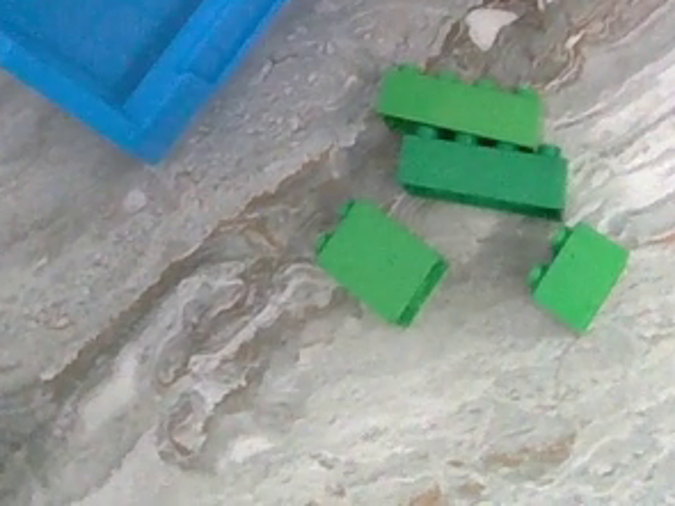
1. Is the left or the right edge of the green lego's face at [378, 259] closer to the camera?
Right.
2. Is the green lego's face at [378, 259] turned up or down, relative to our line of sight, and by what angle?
Up by 5 degrees.
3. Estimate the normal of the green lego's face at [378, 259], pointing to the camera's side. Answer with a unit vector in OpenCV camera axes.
(-0.23, -0.10, -0.97)
